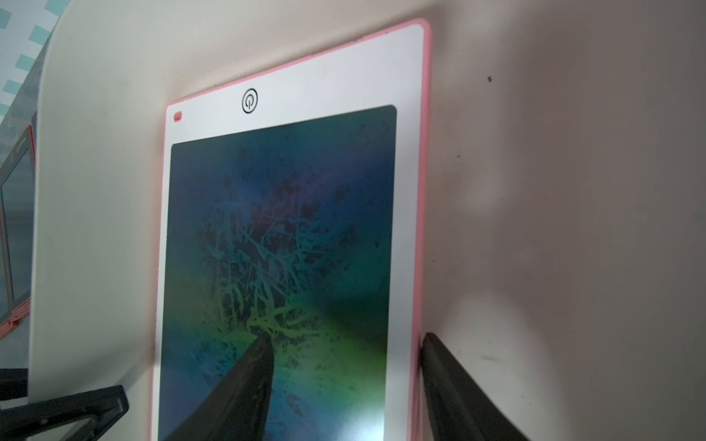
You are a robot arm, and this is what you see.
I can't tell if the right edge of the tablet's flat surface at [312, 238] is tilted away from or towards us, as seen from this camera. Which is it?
Towards.
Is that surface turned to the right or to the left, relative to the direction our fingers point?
Left.
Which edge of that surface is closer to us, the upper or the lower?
Upper.
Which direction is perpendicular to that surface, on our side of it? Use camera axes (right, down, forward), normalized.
(-0.41, 0.07, -0.91)
